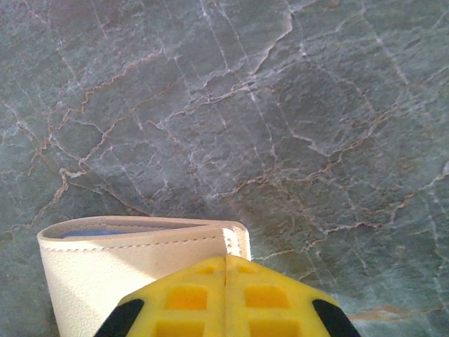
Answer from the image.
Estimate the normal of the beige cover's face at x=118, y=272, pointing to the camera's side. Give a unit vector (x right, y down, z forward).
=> x=-0.08, y=0.21, z=-0.98
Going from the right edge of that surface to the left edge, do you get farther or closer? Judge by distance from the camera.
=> farther
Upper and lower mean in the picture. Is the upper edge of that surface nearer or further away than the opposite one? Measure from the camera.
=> nearer
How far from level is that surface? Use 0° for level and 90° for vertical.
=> 14 degrees
